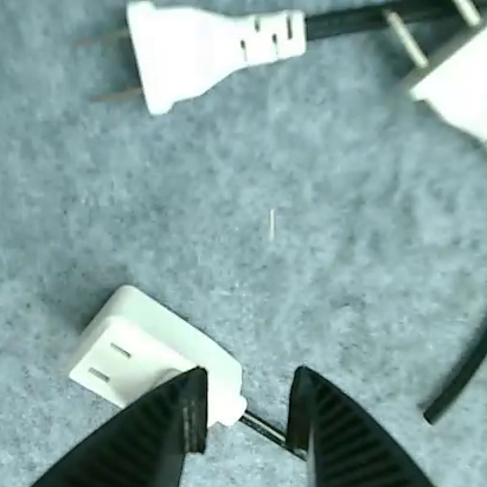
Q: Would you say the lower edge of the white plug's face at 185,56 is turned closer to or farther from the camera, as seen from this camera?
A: farther from the camera
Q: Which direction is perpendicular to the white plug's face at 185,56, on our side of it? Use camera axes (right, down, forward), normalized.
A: [0.19, 0.58, -0.79]
